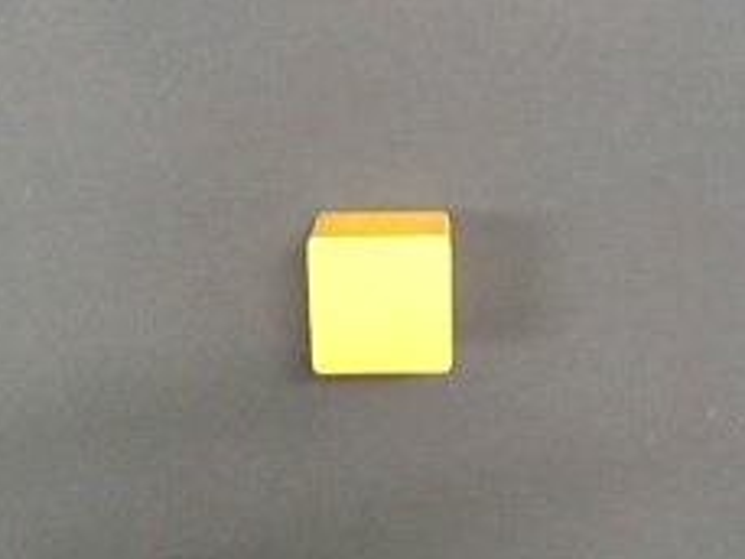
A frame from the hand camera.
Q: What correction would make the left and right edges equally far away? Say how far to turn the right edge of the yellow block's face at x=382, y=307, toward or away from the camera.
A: 0 degrees
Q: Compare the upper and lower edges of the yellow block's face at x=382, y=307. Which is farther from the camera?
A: lower
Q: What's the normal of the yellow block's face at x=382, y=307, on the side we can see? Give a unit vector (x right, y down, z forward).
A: x=0.00, y=0.22, z=-0.98
